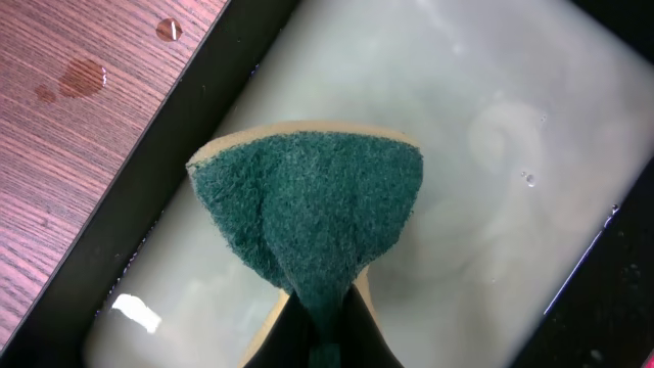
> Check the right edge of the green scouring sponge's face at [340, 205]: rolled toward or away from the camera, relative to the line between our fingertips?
Away from the camera
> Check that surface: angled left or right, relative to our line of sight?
Right
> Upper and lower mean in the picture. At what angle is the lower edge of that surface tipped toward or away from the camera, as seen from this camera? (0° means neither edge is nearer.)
7 degrees away from the camera
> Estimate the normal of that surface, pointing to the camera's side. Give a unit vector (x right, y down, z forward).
(0.23, 0.06, -0.97)
